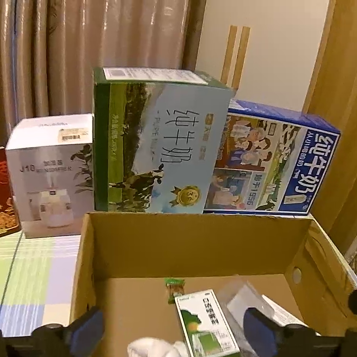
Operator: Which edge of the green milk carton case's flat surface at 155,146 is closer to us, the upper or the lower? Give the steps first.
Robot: Normal (right, down, forward): x=0.28, y=0.54, z=-0.80
Result: the upper edge
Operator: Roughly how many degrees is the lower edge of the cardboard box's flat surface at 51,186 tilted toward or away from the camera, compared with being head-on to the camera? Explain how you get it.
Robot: Normal (right, down, forward): x=0.26, y=0.52, z=-0.81
Result: away from the camera by 33 degrees
